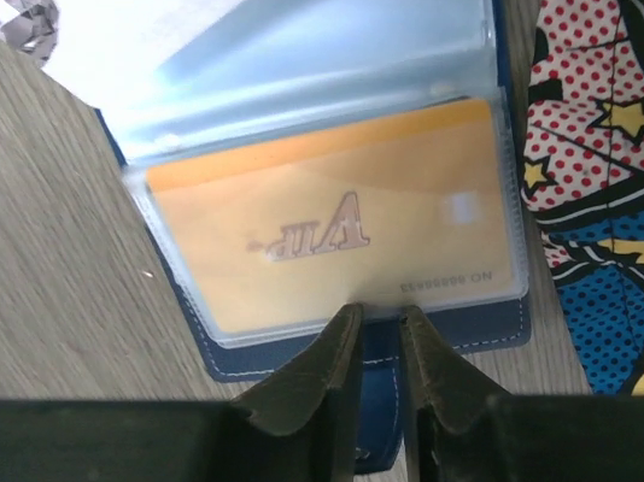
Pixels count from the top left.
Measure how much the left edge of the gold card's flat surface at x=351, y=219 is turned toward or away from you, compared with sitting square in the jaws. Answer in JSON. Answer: {"direction": "away", "degrees": 6}
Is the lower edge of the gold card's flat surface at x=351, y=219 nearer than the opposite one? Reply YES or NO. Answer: NO
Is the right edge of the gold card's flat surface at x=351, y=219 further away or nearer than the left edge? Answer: Nearer
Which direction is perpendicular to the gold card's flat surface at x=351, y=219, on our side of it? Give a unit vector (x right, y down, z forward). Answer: (-0.21, 0.47, -0.86)
